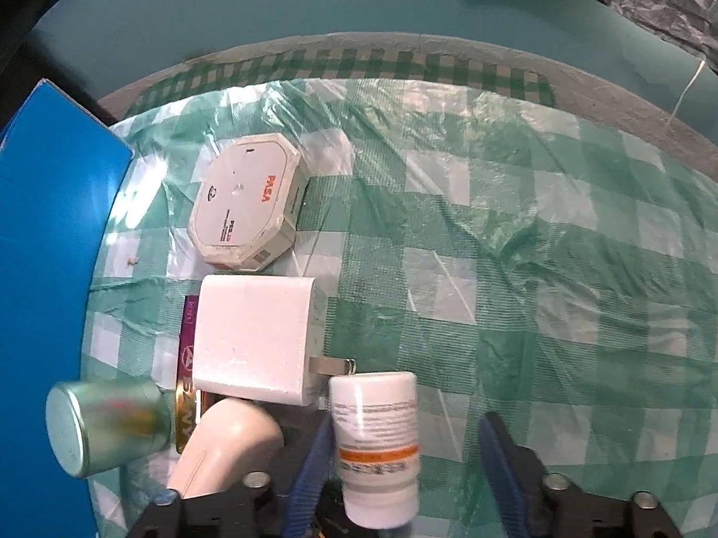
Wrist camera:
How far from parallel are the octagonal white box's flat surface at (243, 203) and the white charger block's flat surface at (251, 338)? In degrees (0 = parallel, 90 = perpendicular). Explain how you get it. Normal (right, down, forward): (-0.12, -0.26, -0.96)
Other normal: (-0.13, -0.27, -0.95)
Result: 1°
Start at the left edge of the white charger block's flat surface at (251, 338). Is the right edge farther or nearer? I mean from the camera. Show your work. Normal (right, down, forward): (-0.13, -0.27, -0.95)
Result: nearer
